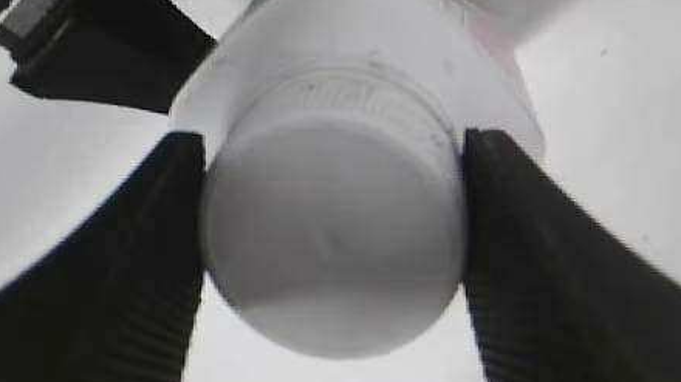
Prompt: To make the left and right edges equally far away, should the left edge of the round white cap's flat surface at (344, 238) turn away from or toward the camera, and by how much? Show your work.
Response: Normal (right, down, forward): (-0.11, 0.41, -0.90)
Result: Turn it 7° toward the camera

